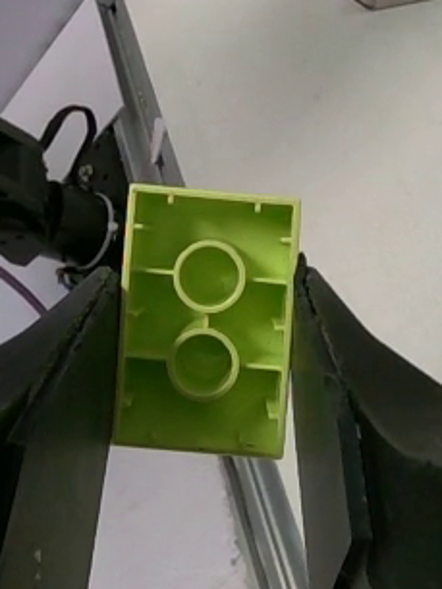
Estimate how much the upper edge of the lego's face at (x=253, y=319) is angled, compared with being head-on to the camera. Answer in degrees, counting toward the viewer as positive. 1
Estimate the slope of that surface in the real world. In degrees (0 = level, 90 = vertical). 52 deg
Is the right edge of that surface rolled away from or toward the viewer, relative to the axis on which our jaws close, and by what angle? Away by 4 deg
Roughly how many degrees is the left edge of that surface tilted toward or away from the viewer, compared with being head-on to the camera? Toward by 5 deg
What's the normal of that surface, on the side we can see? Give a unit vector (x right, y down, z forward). [0.04, -0.01, -1.00]
